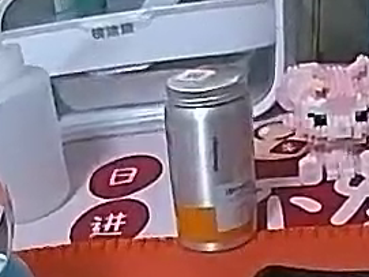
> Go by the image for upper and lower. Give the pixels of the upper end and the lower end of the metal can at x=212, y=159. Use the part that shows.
x=211, y=67 and x=215, y=251
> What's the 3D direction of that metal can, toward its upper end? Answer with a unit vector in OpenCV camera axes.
[-0.07, -0.94, -0.35]
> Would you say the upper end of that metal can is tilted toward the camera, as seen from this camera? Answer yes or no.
yes
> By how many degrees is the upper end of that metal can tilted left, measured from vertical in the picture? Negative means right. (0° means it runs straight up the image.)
1
